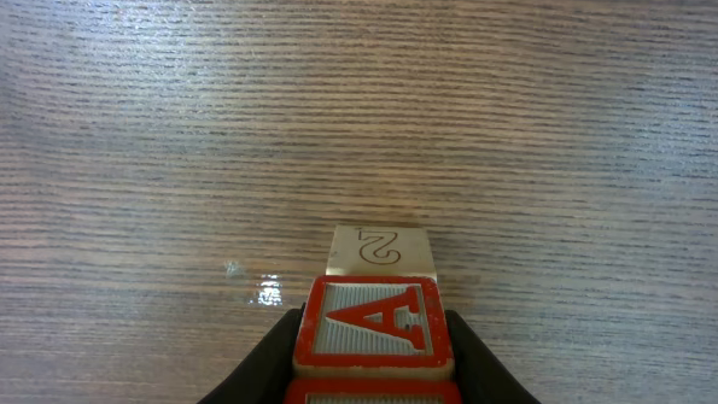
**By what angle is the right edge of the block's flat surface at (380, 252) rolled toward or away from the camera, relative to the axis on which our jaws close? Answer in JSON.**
{"direction": "away", "degrees": 1}

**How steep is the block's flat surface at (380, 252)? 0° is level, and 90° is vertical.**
87°

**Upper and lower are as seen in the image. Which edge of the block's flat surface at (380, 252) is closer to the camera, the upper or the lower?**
lower

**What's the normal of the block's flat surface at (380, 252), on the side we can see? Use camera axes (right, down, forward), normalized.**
x=0.02, y=-0.95, z=-0.32

